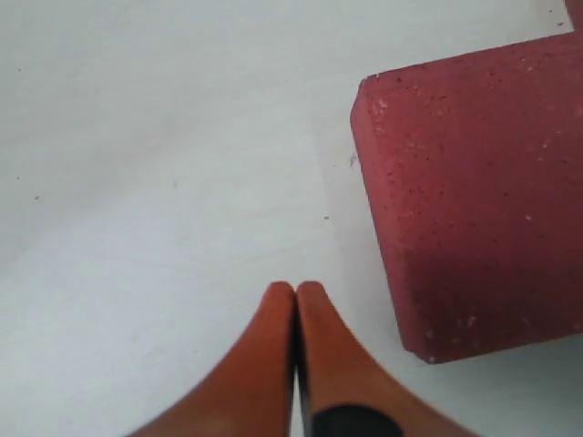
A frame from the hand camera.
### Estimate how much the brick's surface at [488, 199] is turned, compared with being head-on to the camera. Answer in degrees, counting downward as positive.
-12

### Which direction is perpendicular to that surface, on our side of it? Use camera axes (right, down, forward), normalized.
[-0.02, -0.15, -0.99]

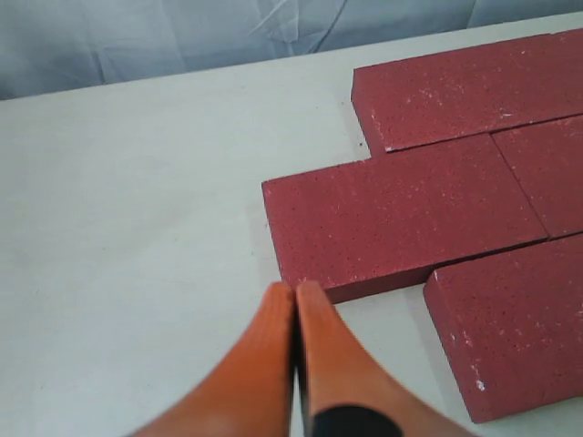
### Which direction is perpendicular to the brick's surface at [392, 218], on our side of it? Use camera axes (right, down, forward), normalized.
[-0.03, -0.46, -0.89]

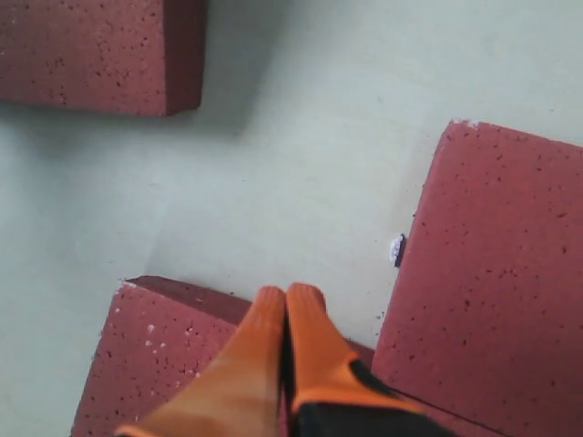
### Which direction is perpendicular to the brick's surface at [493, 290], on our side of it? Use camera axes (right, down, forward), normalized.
[-0.21, -0.01, -0.98]

